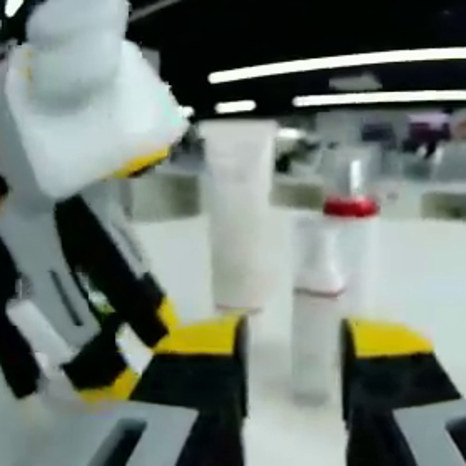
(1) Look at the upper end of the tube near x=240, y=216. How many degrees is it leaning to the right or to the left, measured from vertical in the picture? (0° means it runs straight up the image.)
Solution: Left by 1°.
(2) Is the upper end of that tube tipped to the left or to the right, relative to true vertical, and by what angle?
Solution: Left by 1°.
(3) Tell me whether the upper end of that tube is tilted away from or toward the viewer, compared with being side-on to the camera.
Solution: Toward.
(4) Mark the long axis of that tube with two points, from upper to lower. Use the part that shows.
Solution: x=239, y=120 and x=244, y=311
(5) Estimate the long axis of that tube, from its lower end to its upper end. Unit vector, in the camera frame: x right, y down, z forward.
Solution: [-0.02, -0.98, -0.20]
